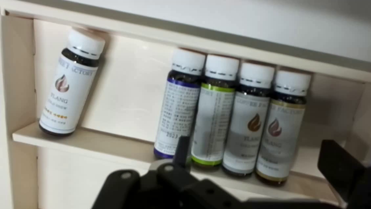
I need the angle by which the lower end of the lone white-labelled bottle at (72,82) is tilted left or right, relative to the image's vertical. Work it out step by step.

Ends: lower (55,134); upper (88,31)
Result: 18 deg left.

